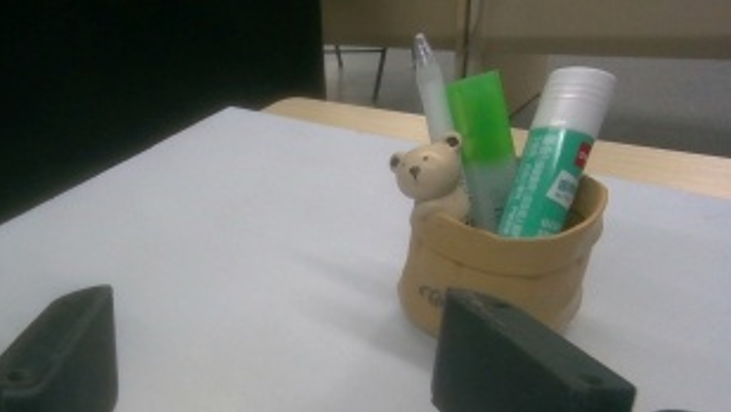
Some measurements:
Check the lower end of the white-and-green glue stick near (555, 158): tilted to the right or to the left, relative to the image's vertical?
To the left.
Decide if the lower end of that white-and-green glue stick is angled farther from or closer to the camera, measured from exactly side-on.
Closer to the camera.
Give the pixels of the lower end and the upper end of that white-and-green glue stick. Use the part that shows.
(530, 241) and (583, 67)
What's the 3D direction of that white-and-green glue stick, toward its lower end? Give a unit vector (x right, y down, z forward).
[-0.24, 0.96, -0.11]
